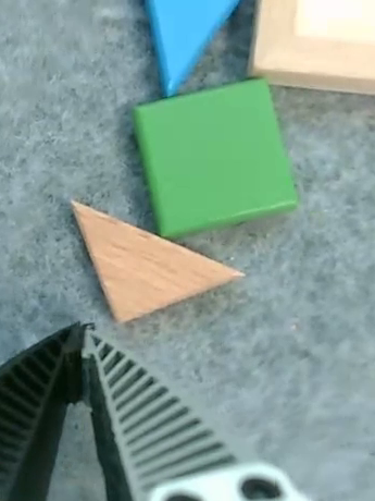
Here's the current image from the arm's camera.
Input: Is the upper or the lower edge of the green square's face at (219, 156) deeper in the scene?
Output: The upper edge.
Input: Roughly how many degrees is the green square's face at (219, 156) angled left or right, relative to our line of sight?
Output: Right by 11 deg.
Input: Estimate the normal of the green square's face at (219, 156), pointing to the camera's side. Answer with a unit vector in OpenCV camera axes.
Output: [0.13, -0.11, -0.98]
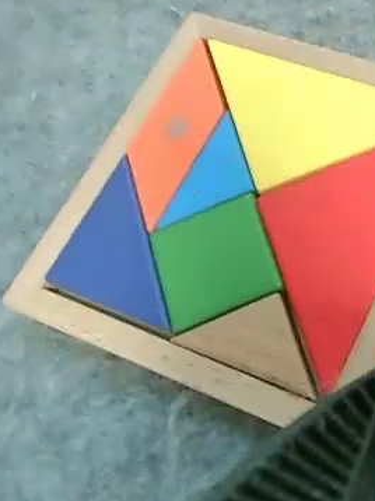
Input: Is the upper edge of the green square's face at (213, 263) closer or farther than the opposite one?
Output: Farther.
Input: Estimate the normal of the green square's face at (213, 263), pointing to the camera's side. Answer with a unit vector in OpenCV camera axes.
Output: [-0.45, -0.36, -0.82]
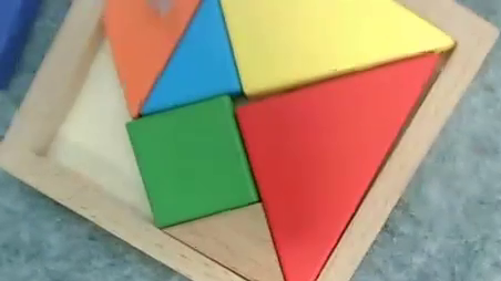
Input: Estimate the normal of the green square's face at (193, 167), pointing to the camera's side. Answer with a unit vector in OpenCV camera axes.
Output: [-0.25, -0.11, -0.96]
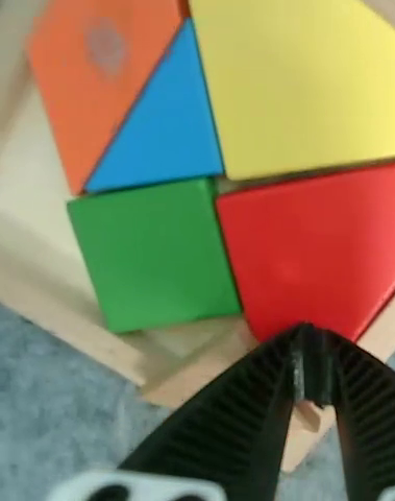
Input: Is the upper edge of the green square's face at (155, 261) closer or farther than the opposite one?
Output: Closer.
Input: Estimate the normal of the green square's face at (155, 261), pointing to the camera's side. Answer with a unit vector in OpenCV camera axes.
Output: [-0.31, 0.28, -0.91]
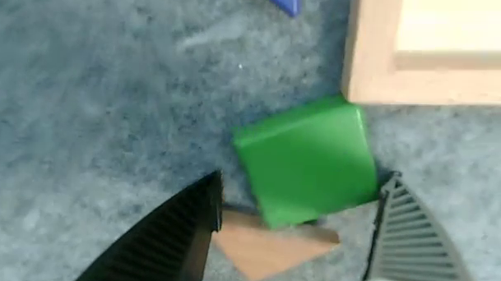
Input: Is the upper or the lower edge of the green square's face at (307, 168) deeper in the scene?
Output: The lower edge.
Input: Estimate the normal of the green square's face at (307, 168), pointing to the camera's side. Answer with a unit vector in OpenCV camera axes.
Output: [0.03, 0.47, -0.88]
